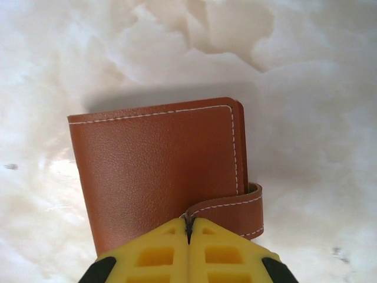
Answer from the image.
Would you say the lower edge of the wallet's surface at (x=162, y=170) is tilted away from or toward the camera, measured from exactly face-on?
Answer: away
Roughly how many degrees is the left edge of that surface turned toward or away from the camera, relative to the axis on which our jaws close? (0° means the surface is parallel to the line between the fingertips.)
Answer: 0 deg
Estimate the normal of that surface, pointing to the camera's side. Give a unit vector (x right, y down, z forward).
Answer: x=-0.01, y=0.21, z=-0.98
